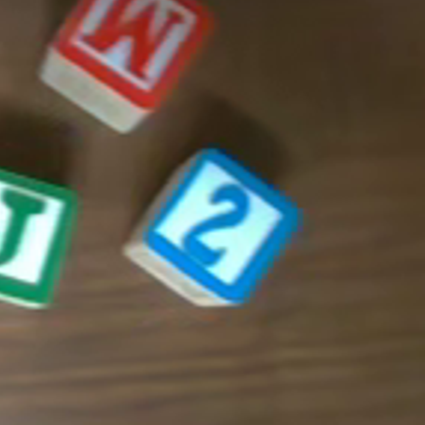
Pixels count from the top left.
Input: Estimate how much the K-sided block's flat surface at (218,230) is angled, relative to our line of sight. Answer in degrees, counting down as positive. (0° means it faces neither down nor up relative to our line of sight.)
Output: -5
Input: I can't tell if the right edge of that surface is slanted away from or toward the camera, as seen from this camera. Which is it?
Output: away
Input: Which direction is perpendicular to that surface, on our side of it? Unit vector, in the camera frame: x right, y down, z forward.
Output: [0.26, -0.11, -0.96]
